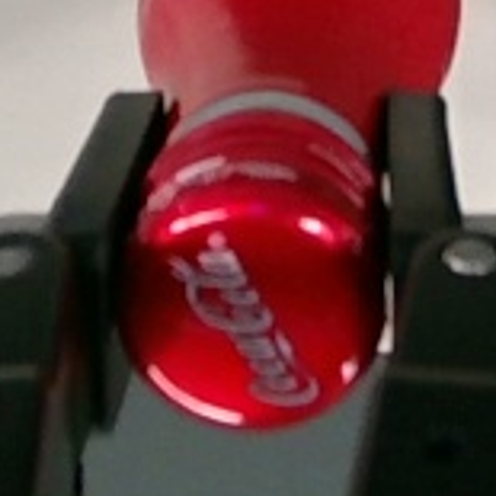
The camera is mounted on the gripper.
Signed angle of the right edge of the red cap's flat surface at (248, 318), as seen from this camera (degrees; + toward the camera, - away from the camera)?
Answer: 4
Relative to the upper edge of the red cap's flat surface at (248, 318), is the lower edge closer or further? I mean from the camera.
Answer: Further
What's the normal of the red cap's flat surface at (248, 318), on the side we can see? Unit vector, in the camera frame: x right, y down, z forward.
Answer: [-0.05, 0.53, -0.85]
